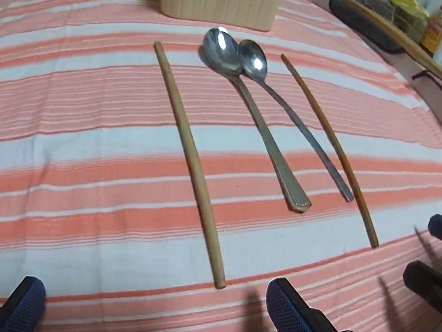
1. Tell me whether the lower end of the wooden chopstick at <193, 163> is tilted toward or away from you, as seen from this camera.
toward me
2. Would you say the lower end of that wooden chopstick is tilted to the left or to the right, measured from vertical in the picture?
to the right
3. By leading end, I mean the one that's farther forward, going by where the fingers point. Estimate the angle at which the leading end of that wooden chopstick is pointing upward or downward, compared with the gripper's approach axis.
44° upward
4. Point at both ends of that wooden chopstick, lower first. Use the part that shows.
<222, 288> and <157, 41>
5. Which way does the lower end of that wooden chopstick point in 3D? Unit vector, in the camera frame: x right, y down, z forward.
(0.25, 0.78, -0.57)
